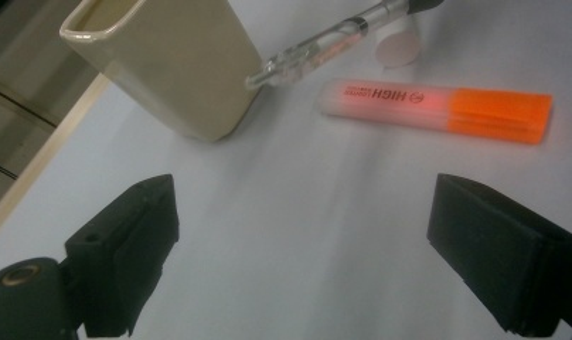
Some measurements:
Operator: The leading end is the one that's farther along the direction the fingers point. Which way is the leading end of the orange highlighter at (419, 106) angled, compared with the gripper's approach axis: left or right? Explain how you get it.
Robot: Ends: left (319, 94); right (547, 120)
Axis, right to left (right, down, forward): [-0.81, -0.24, 0.54]
Fingers: [-0.04, -0.30, 0.95]
Result: Left
